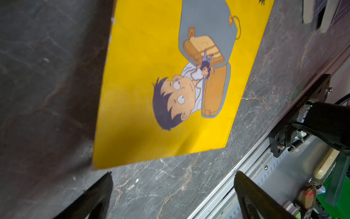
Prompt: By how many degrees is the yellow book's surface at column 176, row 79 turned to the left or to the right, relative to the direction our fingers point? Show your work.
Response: Normal (right, down, forward): [0.48, 0.30, -0.82]
Fingers: [-0.02, -0.45, 0.89]
Result: Right by 28 degrees.

